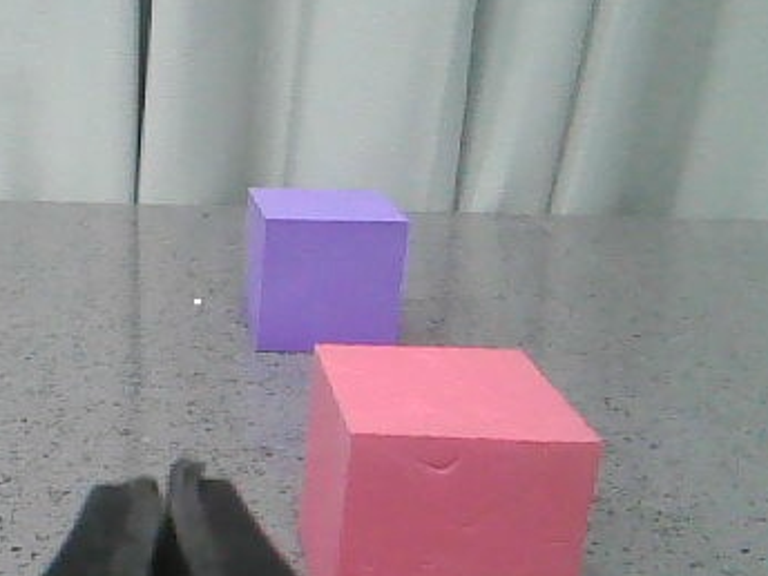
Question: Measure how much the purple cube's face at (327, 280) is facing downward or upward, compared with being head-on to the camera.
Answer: Down by 19°.

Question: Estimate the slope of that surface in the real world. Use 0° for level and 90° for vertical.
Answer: 89°.

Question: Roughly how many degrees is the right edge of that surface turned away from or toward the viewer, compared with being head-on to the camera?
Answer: Away by 10°.

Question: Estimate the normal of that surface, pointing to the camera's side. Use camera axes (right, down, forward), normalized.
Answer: (0.21, 0.33, -0.92)

